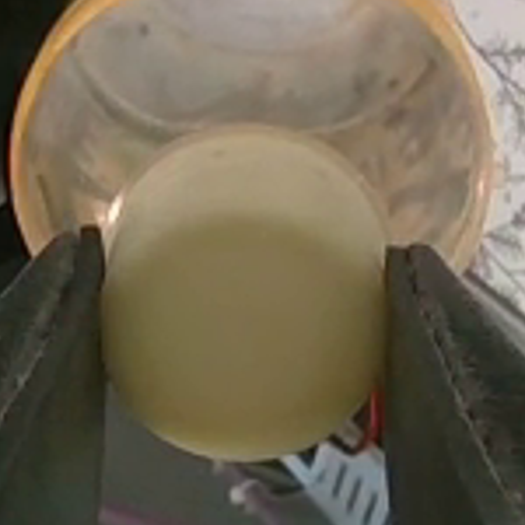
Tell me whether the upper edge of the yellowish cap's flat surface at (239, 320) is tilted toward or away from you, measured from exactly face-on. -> toward
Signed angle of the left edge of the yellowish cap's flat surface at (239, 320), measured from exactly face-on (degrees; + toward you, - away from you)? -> 2
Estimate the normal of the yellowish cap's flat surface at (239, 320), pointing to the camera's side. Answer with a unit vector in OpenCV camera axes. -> (0.04, 0.23, -0.97)
